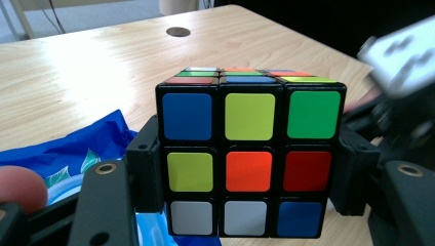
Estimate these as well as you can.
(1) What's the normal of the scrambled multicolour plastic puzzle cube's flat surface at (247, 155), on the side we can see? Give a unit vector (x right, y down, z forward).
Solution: (-0.04, 0.25, -0.97)
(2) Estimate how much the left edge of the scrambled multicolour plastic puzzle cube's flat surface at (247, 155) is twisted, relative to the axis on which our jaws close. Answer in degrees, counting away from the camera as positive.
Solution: 2
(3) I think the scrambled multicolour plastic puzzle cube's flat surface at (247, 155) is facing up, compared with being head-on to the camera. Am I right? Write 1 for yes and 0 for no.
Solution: 0
